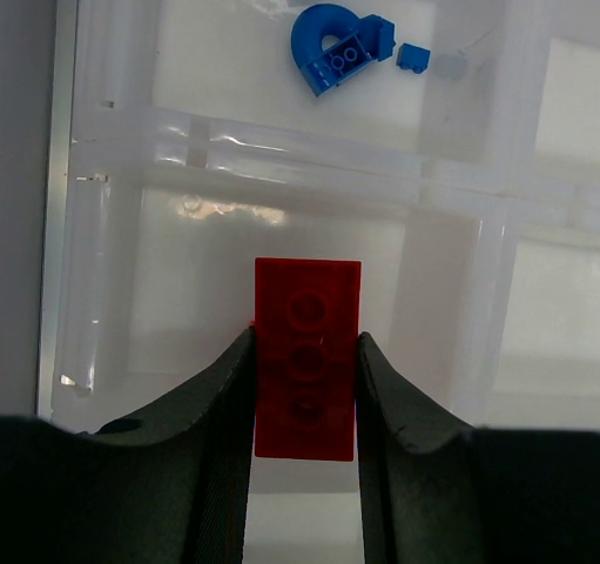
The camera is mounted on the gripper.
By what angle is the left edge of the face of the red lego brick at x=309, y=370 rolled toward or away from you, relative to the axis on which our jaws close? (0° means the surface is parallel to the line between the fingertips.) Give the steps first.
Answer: Normal (right, down, forward): (-0.02, 0.03, -1.00)
Line between the fingertips: (1.00, 0.01, -0.07)
Result: 3 degrees toward
